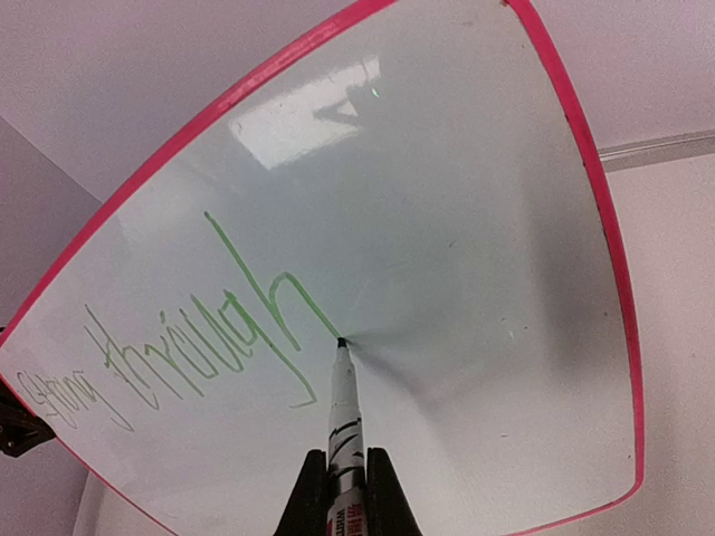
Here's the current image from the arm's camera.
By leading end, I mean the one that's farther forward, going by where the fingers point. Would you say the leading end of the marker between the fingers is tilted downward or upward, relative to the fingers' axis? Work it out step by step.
Ends: upper x=343, y=337; lower x=348, y=535
Axis, lower to upper (right, down, forward): x=-0.04, y=-0.22, z=0.97
Fingers: x=-0.02, y=-0.44, z=0.90
Result: Down
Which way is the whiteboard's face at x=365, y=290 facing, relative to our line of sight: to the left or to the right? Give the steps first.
Normal (right, down, forward): x=-0.14, y=0.47, z=-0.87
Result: Left
